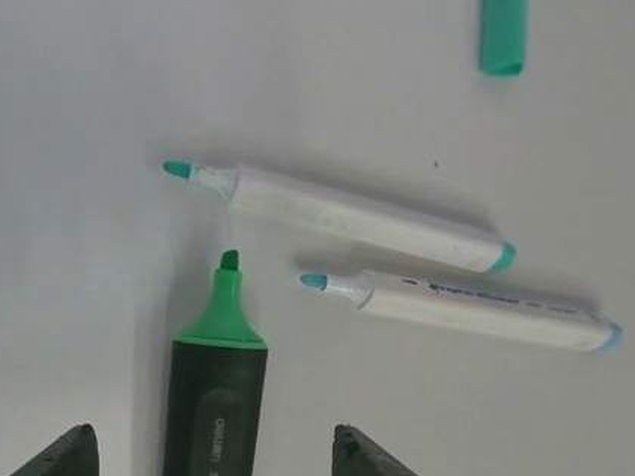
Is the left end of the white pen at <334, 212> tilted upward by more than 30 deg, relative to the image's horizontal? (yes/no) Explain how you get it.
Ends: left <163, 167>; right <513, 260>
Result: No.
